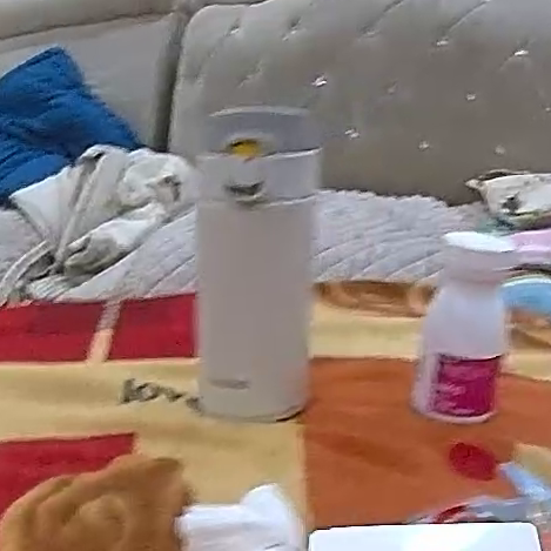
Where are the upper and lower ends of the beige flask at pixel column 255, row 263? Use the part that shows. column 263, row 105 and column 254, row 422
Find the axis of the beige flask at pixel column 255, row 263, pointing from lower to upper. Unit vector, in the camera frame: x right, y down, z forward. (0.01, -0.95, -0.31)
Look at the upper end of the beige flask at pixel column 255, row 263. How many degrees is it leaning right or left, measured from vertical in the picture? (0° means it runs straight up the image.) right by 2°
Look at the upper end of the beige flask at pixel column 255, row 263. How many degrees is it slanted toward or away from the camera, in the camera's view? toward by 18°
